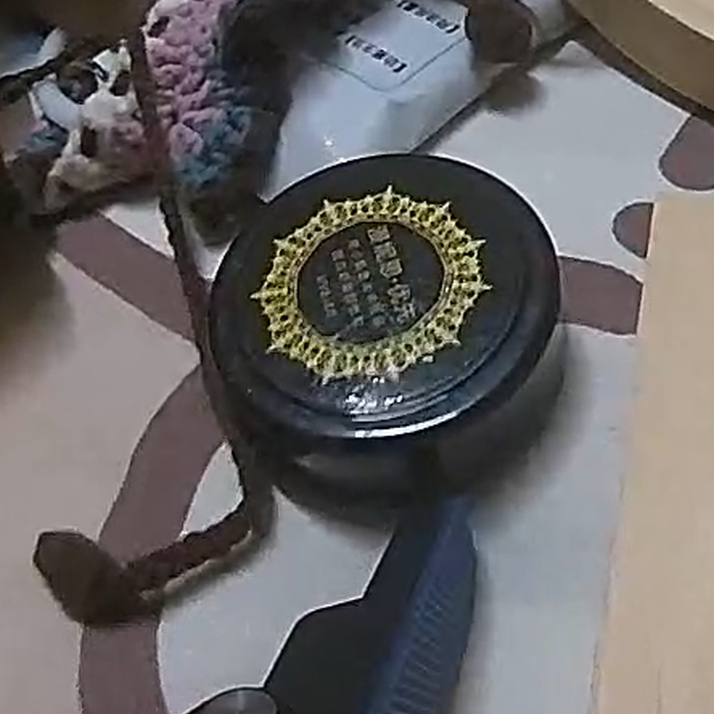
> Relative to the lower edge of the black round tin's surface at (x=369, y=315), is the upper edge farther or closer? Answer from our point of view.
farther
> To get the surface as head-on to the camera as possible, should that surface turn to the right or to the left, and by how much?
turn it to the right by 14°
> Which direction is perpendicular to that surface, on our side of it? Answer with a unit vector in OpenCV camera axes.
x=-0.21, y=-0.55, z=-0.81
